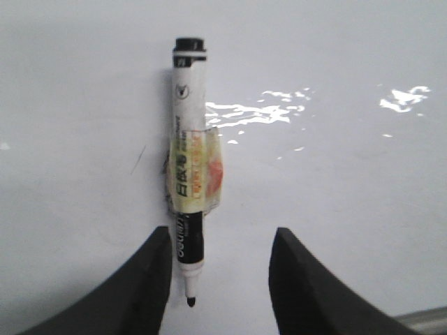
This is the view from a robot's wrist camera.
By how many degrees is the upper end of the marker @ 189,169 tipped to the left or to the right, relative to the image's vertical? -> 1 degree left.
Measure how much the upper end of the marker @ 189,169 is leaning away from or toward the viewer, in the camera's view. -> 21 degrees toward.
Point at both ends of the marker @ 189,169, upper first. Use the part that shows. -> 187,37 and 190,306
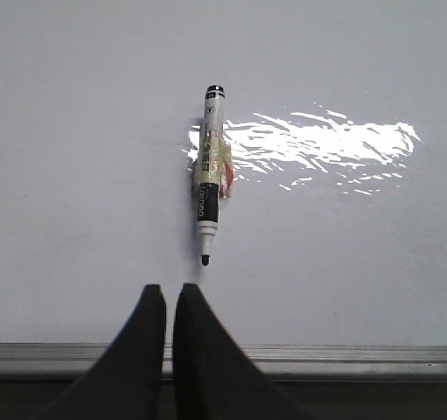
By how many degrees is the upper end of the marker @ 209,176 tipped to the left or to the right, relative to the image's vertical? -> 2 degrees right.
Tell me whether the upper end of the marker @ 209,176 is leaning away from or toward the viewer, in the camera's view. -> Away.
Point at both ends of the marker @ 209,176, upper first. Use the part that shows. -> 212,85 and 205,265
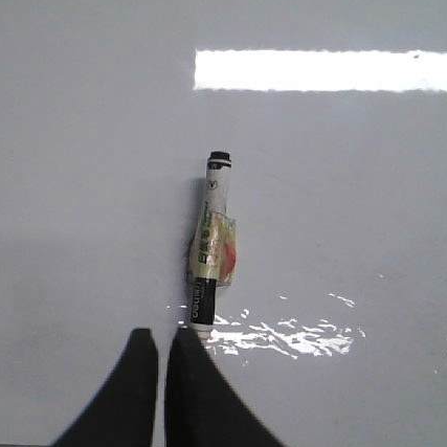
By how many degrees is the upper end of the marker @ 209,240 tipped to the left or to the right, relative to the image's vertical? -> 6 degrees right.
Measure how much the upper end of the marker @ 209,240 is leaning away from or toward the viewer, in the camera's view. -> 3 degrees away.
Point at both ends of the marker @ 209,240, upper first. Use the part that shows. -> 218,151 and 200,330
